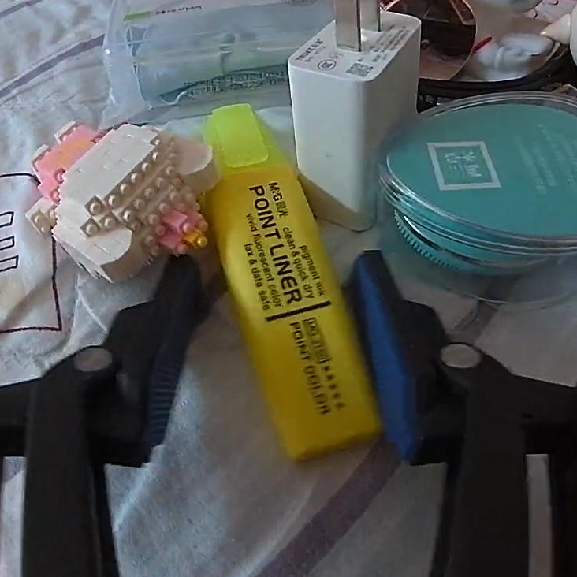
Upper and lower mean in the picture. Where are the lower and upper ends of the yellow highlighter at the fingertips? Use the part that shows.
(337, 449) and (230, 105)
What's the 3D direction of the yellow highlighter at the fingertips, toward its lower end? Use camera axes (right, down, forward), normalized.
x=0.27, y=0.88, z=-0.39
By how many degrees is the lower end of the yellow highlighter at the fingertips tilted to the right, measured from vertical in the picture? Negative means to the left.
17
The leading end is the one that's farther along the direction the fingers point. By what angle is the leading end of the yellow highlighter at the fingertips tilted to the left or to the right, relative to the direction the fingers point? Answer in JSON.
{"direction": "left", "degrees": 17}
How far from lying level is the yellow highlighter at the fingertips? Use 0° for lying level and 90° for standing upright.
4°
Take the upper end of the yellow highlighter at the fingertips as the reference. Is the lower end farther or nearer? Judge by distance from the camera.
Nearer
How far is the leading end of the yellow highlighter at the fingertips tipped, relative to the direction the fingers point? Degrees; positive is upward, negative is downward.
33
